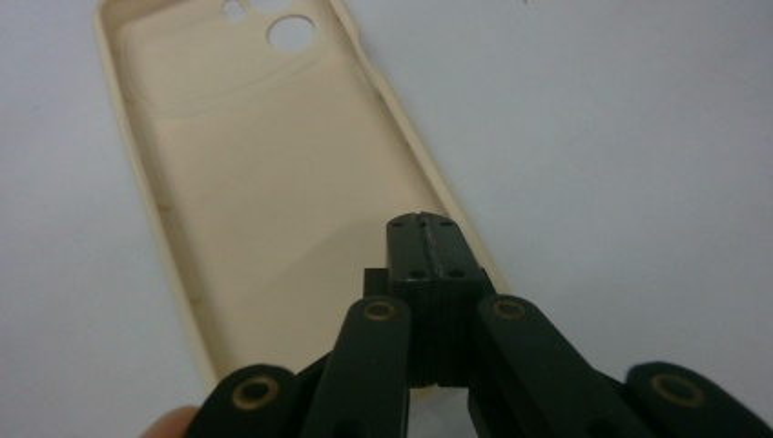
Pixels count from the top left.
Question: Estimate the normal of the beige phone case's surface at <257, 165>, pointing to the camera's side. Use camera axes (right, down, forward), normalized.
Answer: x=-0.02, y=-0.32, z=-0.95

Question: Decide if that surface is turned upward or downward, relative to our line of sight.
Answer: up

